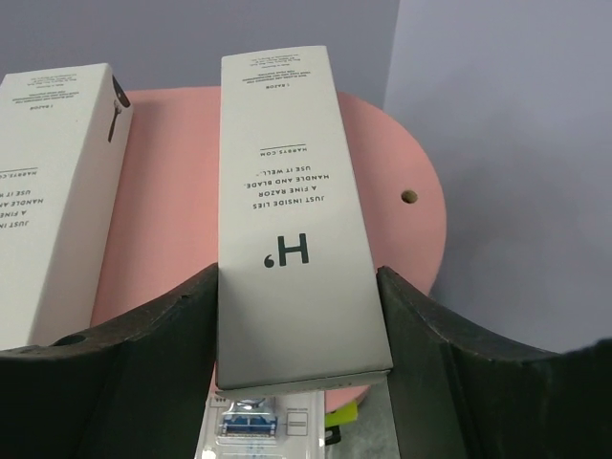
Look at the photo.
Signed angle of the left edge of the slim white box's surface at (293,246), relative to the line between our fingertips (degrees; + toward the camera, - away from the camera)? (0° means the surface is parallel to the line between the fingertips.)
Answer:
-1
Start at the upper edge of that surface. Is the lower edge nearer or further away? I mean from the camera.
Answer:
nearer
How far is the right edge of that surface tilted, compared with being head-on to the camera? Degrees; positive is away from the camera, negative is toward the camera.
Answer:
-5
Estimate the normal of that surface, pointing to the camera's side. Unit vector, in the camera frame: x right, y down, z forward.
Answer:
[-0.04, -0.50, -0.86]
